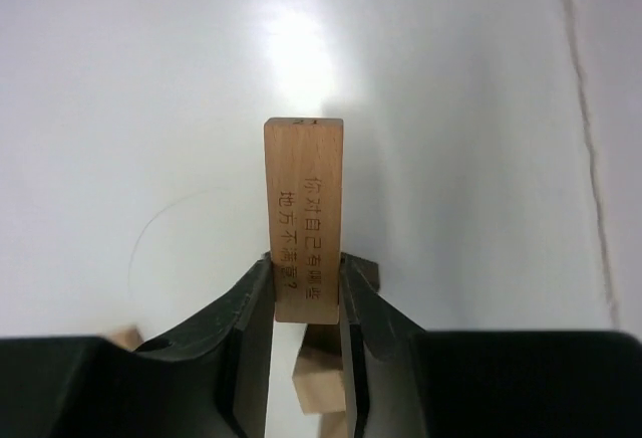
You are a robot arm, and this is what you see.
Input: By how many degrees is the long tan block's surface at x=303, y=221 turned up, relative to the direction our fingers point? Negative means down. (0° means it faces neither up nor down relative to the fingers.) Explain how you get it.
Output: Normal (right, down, forward): x=-0.05, y=0.40, z=-0.92
Fingers: x=0.00, y=-0.76, z=0.65
Result: 26
